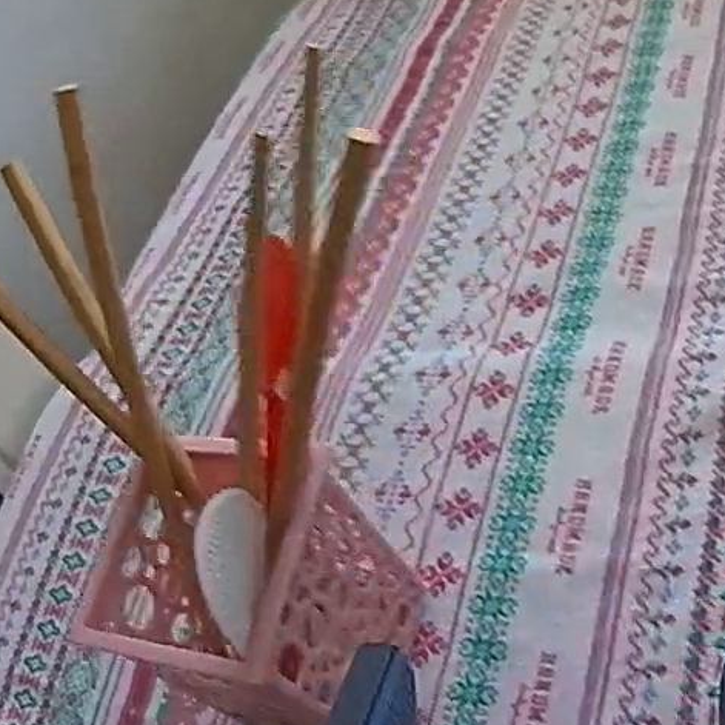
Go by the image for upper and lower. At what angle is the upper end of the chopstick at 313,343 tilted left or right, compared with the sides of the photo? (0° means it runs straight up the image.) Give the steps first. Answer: Ends: upper 362,129; lower 274,560
Result: Right by 12°.
